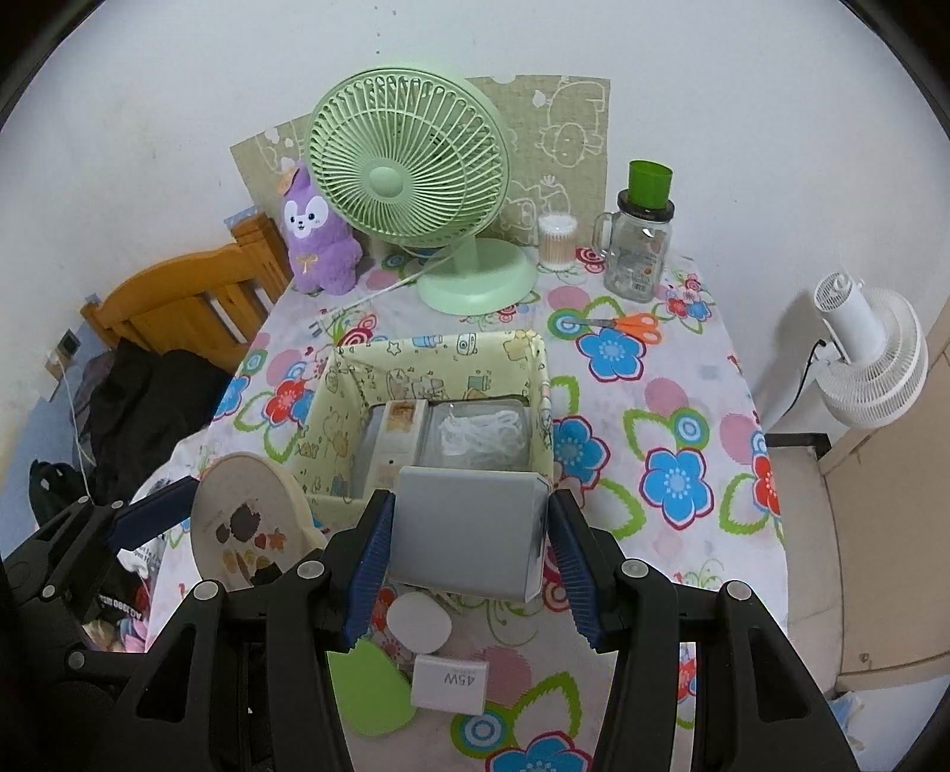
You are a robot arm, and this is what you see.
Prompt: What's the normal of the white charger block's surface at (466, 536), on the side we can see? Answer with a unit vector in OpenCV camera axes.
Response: [-0.32, -0.34, -0.88]

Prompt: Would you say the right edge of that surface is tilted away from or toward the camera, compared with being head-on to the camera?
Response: Toward the camera.

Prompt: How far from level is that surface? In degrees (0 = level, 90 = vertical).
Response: 19 degrees.

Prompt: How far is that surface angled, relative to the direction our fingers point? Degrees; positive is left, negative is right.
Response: 23

